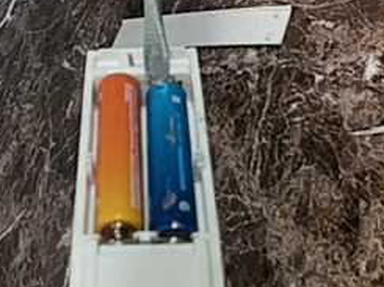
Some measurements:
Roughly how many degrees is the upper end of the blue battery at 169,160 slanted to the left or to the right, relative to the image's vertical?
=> To the left by 4 degrees.
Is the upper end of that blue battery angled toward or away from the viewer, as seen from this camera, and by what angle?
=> Away from the viewer by 40 degrees.
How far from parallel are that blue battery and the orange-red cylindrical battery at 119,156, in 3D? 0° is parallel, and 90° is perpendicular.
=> 1 degree.
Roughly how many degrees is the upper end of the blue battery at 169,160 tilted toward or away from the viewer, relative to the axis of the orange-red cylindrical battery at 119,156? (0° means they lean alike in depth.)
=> 0 degrees.
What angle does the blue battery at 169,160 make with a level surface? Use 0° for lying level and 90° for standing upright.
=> 6 degrees.
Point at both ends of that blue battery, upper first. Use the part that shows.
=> 164,82 and 174,238
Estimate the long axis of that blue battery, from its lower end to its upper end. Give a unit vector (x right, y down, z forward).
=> [-0.08, -0.76, 0.65]
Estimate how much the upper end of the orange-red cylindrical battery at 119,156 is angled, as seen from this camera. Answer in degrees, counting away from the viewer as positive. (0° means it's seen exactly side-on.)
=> 40
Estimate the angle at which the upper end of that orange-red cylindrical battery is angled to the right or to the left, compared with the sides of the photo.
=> To the right by 2 degrees.
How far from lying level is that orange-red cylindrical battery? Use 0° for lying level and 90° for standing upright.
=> 6 degrees.
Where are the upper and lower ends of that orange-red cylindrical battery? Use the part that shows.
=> 122,74 and 116,239
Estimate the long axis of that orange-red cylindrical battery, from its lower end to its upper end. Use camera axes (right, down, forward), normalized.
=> [-0.06, -0.76, 0.65]
